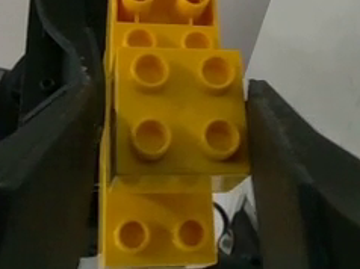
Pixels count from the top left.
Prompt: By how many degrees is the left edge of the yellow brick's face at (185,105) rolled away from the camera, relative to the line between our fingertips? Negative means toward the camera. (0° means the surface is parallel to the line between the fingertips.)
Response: -5

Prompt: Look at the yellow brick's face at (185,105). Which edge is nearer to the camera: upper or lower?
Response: The lower edge

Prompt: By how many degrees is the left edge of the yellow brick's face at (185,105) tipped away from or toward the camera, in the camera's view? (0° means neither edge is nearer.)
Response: Toward the camera by 4 deg

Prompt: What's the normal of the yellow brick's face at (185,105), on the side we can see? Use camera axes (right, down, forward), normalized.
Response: (0.06, -0.24, -0.97)

